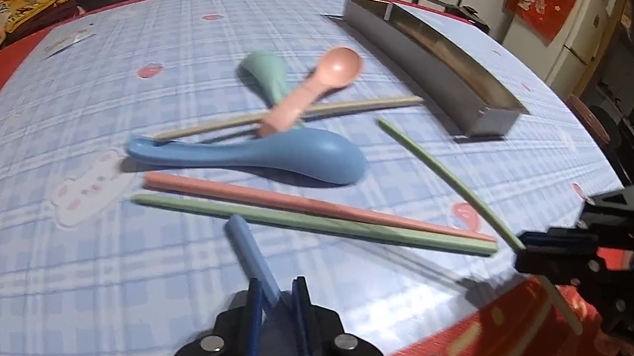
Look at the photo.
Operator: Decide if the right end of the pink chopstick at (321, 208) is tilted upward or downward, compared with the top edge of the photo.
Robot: Down
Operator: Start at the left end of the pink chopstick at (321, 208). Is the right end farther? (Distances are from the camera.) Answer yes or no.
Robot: Yes
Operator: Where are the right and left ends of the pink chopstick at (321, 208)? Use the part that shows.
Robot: (495, 240) and (144, 180)
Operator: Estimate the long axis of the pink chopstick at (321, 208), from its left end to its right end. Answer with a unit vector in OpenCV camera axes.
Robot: x=0.98, y=0.17, z=0.11
